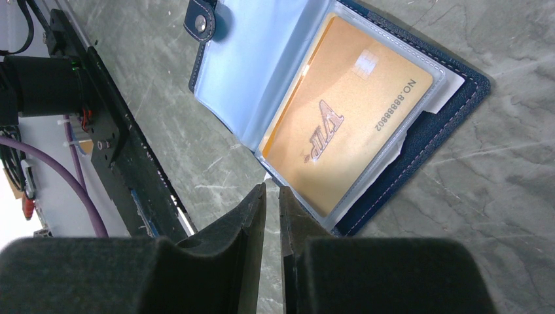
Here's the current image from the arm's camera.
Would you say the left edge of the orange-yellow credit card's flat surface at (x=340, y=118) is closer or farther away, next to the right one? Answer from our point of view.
farther away
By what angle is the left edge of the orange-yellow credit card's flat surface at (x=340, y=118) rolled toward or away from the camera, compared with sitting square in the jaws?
away by 37°
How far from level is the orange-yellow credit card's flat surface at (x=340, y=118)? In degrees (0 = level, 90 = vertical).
0°
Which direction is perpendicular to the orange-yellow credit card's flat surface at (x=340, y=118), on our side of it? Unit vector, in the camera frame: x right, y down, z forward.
[-0.62, 0.19, -0.76]
